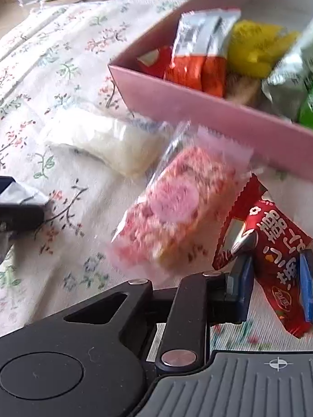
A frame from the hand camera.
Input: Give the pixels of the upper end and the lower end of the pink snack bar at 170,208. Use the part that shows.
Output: 220,154 and 122,263
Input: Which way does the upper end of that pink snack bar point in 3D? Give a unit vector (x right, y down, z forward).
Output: [0.67, -0.72, 0.16]
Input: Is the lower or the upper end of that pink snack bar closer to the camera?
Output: lower
